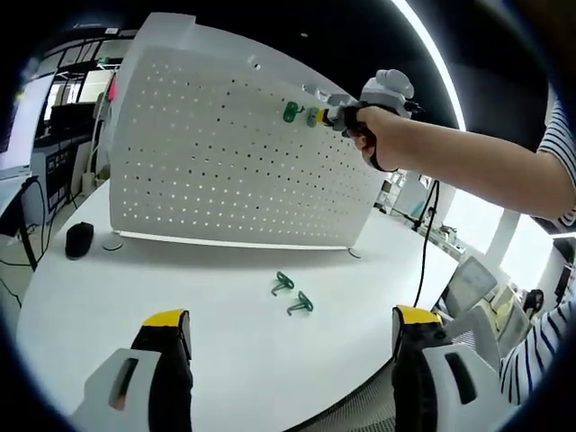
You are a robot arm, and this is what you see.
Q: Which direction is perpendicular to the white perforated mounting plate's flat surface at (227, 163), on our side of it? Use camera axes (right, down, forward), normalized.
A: [0.44, 0.44, -0.78]
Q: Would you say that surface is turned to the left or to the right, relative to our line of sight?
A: right
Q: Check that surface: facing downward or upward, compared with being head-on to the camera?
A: down
